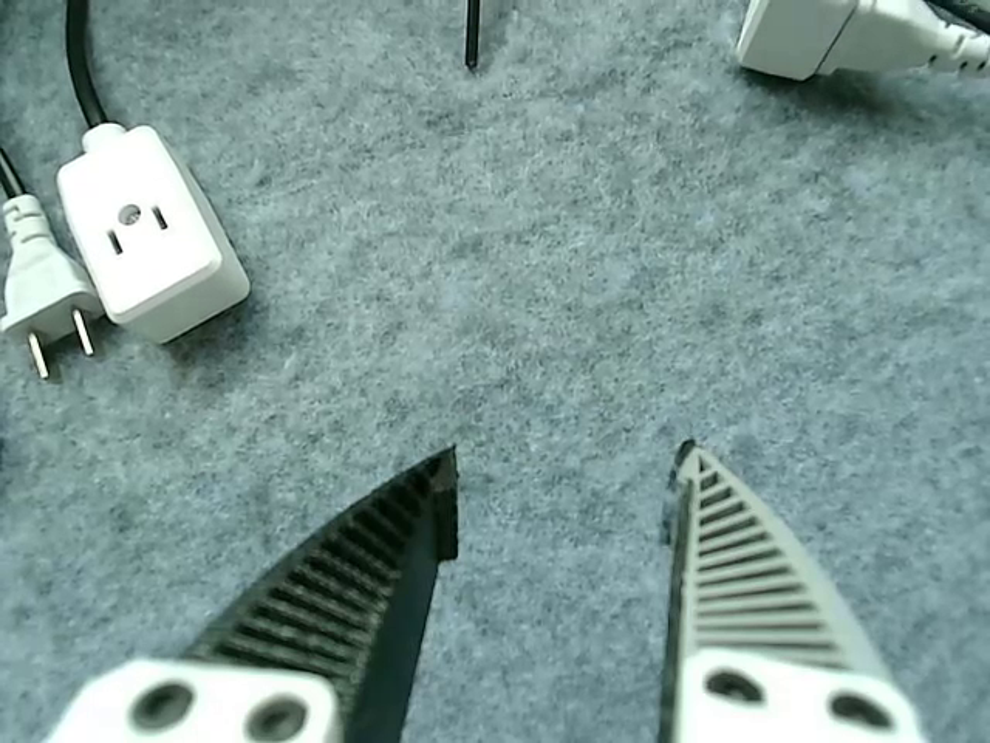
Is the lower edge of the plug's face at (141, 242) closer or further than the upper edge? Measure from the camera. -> Closer.
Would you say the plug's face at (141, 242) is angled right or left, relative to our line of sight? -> Left.
